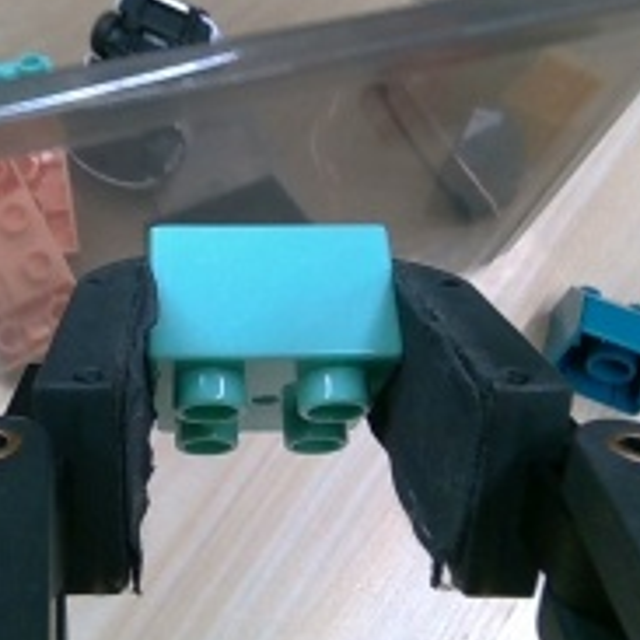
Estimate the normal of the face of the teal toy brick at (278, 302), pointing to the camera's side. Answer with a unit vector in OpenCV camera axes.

x=0.16, y=-0.46, z=-0.87

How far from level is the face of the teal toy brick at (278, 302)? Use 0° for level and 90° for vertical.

4°

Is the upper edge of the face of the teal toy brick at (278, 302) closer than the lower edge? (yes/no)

no

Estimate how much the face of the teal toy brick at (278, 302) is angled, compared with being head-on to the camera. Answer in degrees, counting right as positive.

7

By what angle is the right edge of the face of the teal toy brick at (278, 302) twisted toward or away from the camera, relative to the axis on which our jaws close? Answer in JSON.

{"direction": "away", "degrees": 2}

